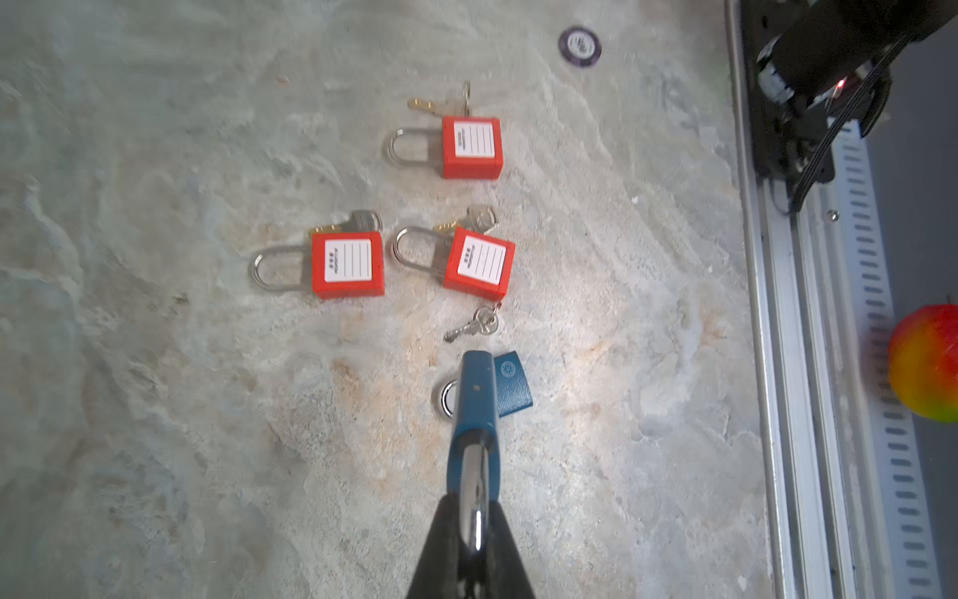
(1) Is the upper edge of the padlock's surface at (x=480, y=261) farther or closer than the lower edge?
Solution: farther
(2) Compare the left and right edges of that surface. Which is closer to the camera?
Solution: left
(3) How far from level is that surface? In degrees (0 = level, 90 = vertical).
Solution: 1 degree
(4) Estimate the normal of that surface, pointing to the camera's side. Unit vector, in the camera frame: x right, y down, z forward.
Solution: x=0.17, y=-0.23, z=-0.96
